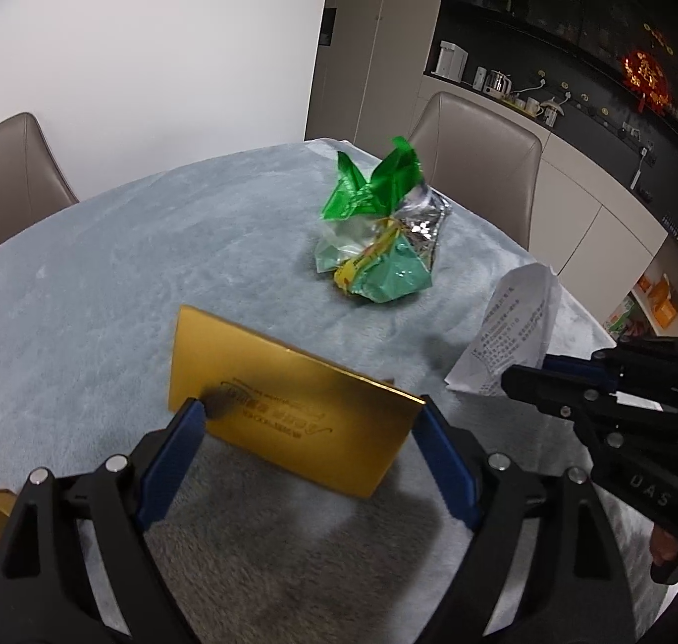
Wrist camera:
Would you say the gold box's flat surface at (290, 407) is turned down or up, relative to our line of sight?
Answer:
down
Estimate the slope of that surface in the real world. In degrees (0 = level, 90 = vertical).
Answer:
52 deg
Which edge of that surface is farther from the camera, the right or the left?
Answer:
left
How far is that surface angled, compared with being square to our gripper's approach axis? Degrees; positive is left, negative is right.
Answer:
14
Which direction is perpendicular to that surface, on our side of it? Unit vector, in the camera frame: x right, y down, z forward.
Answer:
(-0.13, 0.17, -0.98)
